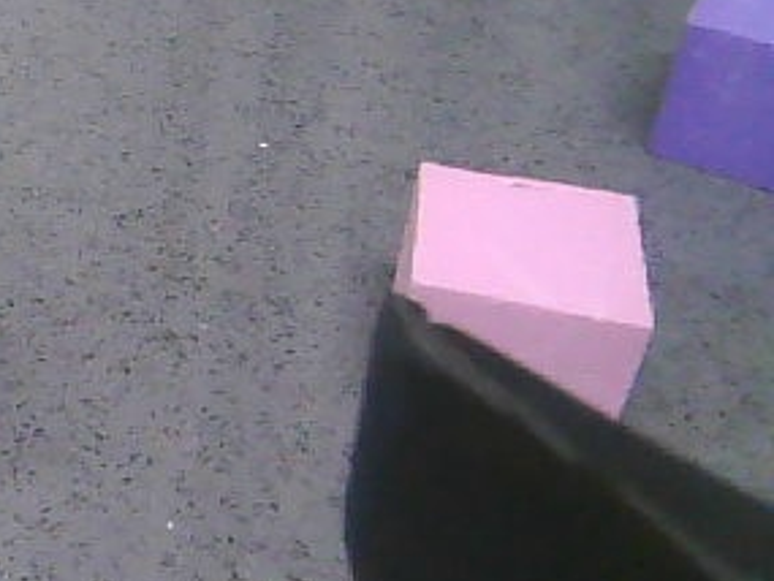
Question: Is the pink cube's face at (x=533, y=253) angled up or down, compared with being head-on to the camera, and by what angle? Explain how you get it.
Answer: Normal (right, down, forward): x=0.16, y=-0.73, z=-0.66
Result: 51 deg up

